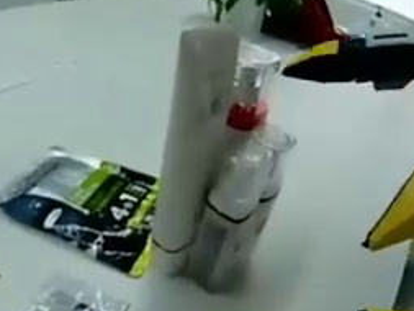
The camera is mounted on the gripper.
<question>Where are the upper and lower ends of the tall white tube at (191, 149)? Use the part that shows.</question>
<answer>(216, 25) and (162, 272)</answer>
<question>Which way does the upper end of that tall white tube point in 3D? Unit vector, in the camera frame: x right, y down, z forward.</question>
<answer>x=0.21, y=-0.84, z=-0.49</answer>
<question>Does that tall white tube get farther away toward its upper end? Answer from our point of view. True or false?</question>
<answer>false</answer>
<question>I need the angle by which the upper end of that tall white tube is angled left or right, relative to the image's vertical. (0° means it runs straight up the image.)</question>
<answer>right by 12 degrees</answer>
